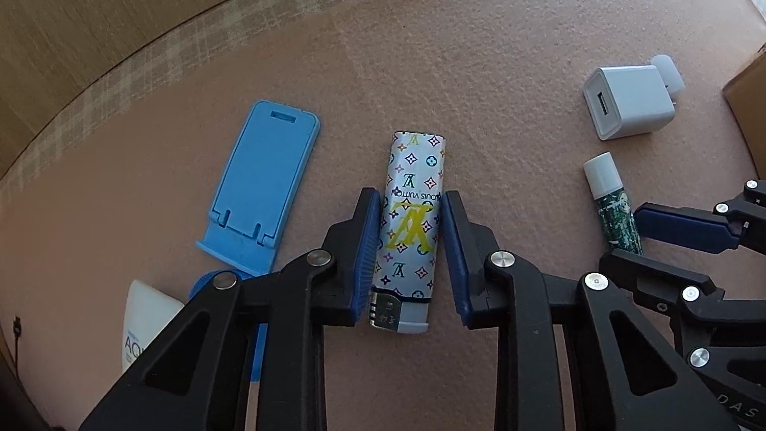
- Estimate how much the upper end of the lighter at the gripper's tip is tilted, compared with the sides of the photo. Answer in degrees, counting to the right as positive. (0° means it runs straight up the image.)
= 6
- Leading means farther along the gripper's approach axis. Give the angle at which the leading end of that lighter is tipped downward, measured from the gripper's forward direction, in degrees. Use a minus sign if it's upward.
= -49
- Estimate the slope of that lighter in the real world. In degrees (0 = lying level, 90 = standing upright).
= 1 deg
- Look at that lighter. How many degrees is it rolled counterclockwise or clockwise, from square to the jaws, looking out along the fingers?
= 8 deg CW
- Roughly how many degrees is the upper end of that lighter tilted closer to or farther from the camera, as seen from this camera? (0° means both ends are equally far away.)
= 4 deg farther
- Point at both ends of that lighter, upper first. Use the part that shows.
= 418,132 and 396,333
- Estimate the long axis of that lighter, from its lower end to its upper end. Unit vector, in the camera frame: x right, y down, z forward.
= x=0.13, y=-0.98, z=0.12
